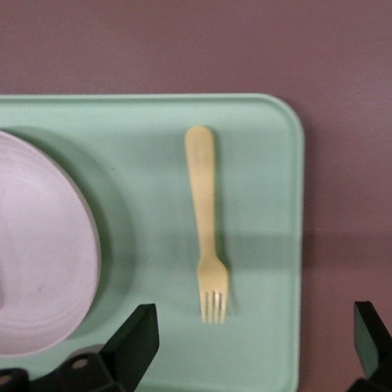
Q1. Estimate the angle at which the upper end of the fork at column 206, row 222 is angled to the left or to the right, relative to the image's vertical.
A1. 5 degrees left

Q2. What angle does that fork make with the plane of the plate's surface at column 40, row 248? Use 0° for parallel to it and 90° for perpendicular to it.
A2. 0 degrees

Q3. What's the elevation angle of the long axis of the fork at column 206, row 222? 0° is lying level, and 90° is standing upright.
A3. 1 degree

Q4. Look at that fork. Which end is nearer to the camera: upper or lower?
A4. upper

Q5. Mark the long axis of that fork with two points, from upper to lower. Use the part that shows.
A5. column 198, row 126 and column 215, row 323

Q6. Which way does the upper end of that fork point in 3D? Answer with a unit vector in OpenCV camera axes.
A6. [-0.09, -0.98, -0.20]

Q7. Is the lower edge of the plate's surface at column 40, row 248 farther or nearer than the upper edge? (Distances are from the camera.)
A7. farther

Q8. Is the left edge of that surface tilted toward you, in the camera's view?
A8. no

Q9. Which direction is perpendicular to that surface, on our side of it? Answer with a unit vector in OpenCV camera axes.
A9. [-0.34, 0.21, -0.91]

